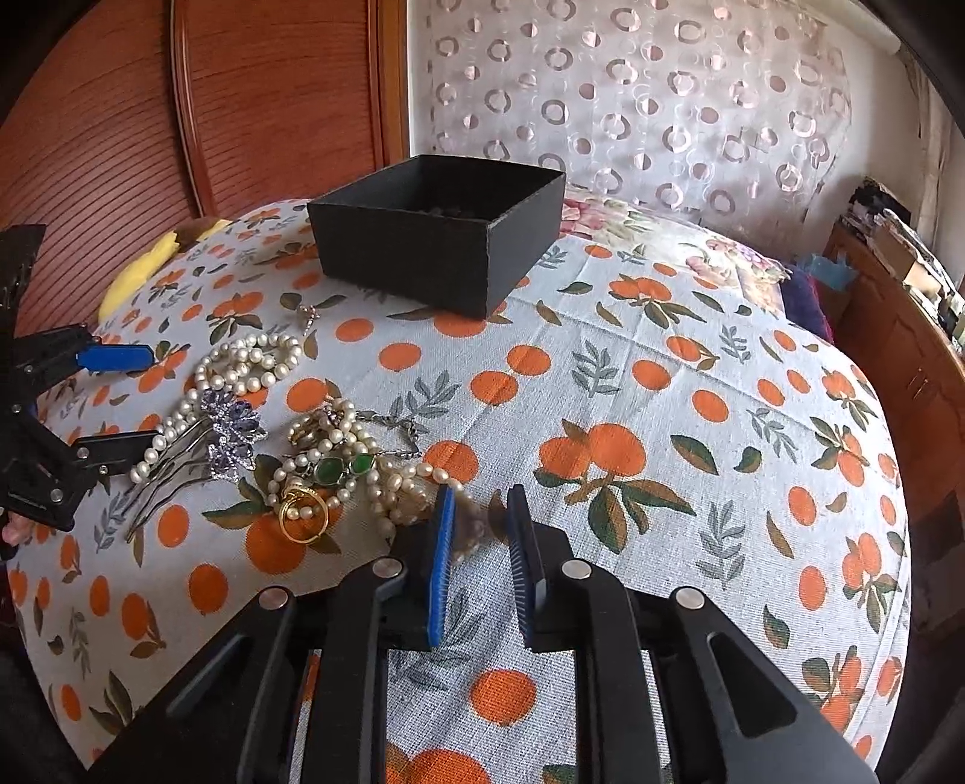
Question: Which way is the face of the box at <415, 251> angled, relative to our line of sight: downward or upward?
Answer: Downward.

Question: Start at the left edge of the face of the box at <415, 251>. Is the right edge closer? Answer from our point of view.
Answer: Yes.

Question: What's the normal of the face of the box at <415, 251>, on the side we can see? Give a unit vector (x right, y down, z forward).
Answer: [-0.46, 0.67, -0.59]

